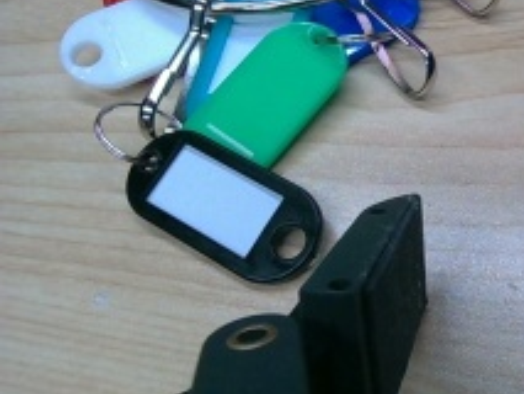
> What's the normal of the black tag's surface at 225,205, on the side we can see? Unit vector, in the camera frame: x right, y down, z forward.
x=-0.48, y=-0.32, z=-0.82
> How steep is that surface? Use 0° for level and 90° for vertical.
13 deg
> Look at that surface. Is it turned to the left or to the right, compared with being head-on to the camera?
left
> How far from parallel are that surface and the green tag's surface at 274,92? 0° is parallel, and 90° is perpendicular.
14 deg
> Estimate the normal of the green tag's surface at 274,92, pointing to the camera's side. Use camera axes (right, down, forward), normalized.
x=-0.26, y=-0.28, z=-0.93
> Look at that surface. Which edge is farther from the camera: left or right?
left
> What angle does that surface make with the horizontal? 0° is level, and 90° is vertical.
17 deg
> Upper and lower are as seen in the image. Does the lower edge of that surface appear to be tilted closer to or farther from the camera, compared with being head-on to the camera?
closer
